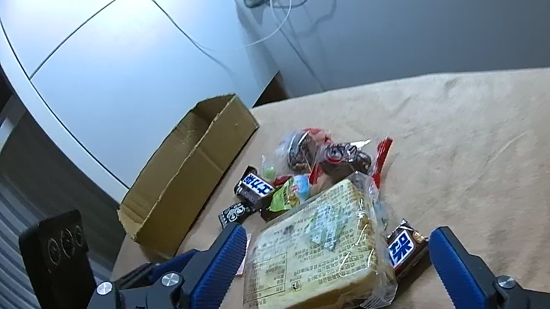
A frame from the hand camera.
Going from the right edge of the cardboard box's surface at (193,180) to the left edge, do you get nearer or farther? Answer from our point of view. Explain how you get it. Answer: Normal (right, down, forward): x=0.71, y=0.11, z=-0.70
Result: nearer
